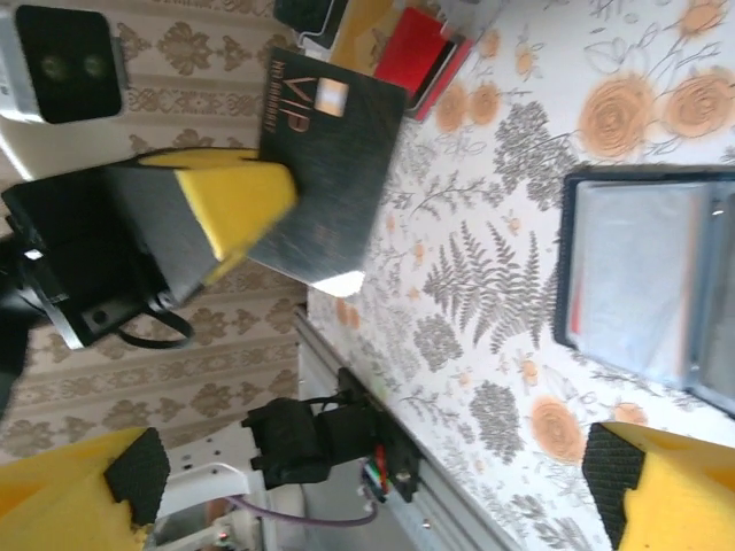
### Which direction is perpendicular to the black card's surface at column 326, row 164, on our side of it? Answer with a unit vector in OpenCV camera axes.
x=-0.38, y=0.38, z=-0.85

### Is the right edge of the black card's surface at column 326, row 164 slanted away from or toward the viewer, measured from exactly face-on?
toward the viewer

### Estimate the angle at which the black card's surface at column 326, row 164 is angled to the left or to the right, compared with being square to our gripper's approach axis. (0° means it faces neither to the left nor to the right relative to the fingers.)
to the left by 22 degrees

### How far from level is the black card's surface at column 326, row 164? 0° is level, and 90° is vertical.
42 degrees

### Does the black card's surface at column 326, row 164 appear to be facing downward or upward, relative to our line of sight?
downward

